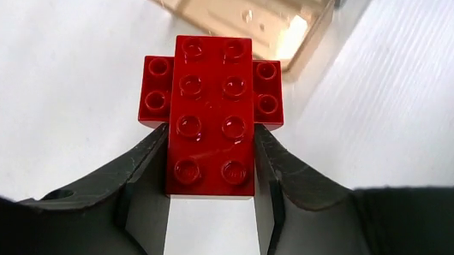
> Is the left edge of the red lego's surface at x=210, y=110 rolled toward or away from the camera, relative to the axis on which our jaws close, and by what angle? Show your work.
Normal (right, down, forward): [0.01, -0.30, -0.95]
Line between the fingertips: [1.00, -0.01, 0.00]
Result: 1° toward the camera
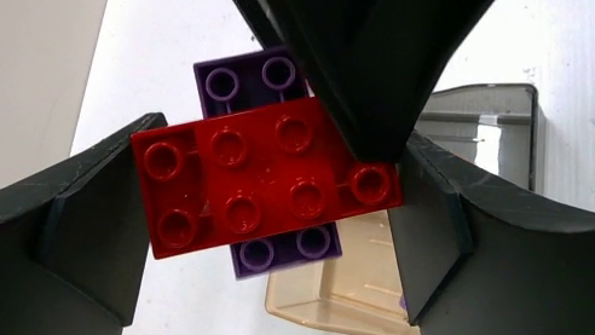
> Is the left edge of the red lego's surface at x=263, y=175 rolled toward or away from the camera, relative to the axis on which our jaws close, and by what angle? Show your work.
Normal (right, down, forward): [0.07, 0.15, -0.99]
Line between the fingertips: [1.00, -0.01, 0.01]
Result: 3° toward the camera
